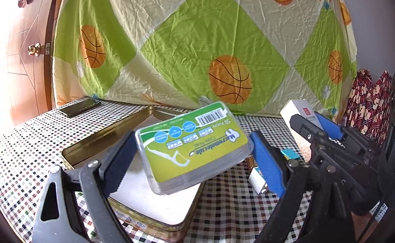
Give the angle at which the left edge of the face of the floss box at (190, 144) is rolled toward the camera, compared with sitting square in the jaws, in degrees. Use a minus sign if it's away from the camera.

0

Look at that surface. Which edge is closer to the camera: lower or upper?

lower

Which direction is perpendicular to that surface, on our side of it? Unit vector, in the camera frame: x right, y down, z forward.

[0.03, -0.49, -0.87]

